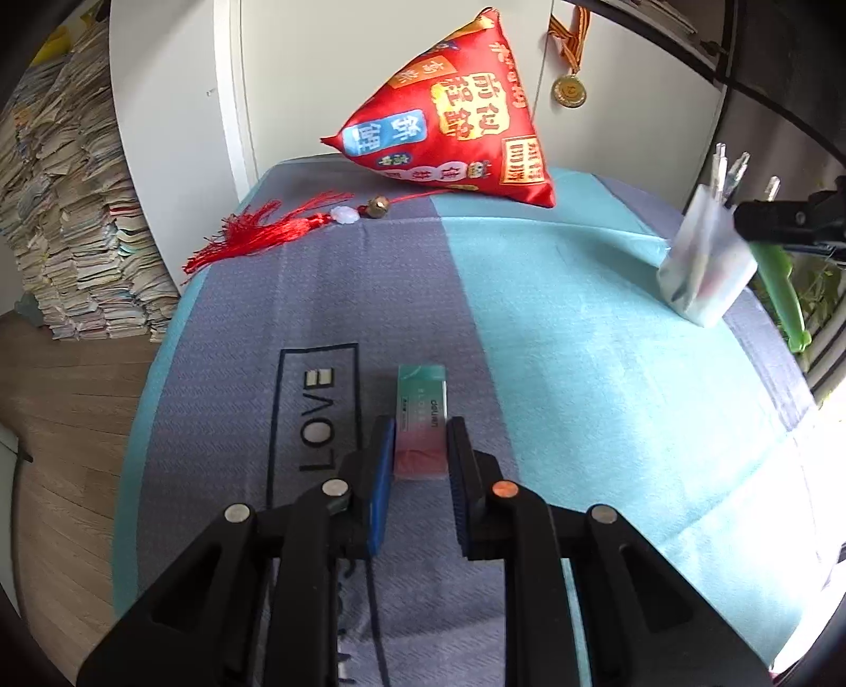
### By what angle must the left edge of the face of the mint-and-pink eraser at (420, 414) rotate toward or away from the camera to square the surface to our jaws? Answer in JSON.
{"turn": "toward", "degrees": 2}

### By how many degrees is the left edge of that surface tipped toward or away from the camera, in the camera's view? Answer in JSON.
{"direction": "away", "degrees": 2}

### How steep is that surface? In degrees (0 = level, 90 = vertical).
6 degrees.

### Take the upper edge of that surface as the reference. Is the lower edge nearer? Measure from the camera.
Yes.

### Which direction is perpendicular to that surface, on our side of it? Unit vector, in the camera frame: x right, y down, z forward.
x=-0.02, y=-0.62, z=-0.79

